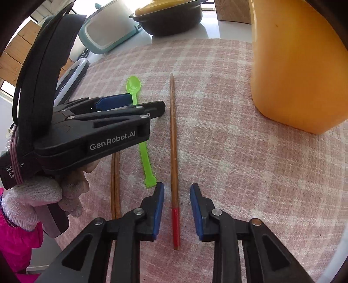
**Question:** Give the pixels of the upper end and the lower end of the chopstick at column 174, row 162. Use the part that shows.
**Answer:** column 171, row 73 and column 176, row 250

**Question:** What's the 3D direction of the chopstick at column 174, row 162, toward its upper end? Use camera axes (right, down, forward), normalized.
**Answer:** (-0.03, -0.94, 0.34)

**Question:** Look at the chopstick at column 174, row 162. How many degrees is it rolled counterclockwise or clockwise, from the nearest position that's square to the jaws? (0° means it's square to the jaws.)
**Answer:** Counterclockwise by 2 deg

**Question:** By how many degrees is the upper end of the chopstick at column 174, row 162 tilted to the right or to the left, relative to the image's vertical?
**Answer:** To the left by 2 deg

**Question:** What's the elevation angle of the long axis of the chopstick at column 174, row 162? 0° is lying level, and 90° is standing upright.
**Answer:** 0 deg

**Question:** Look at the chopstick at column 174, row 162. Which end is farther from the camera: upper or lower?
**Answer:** The upper end

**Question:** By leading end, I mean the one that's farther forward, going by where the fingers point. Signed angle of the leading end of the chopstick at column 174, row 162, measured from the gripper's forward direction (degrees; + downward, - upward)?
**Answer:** -60

